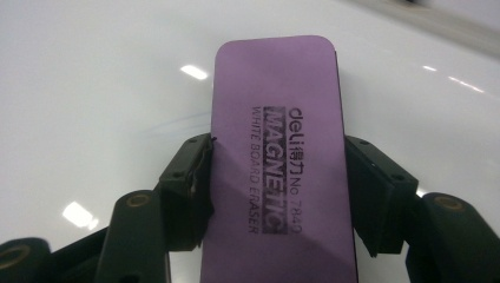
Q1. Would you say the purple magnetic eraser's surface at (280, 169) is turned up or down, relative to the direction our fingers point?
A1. up

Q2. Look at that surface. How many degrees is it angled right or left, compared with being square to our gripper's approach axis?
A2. 8° left

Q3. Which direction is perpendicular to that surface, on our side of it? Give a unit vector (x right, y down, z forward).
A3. [-0.12, -0.23, -0.97]

